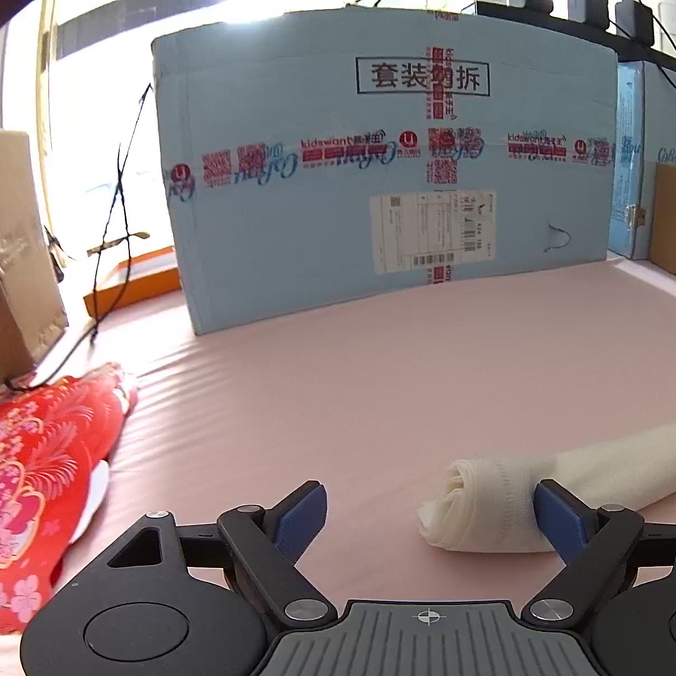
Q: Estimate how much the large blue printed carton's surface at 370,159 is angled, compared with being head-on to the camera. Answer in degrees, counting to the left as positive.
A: -15
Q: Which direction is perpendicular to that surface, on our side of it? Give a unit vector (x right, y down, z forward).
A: [0.19, 0.39, -0.90]
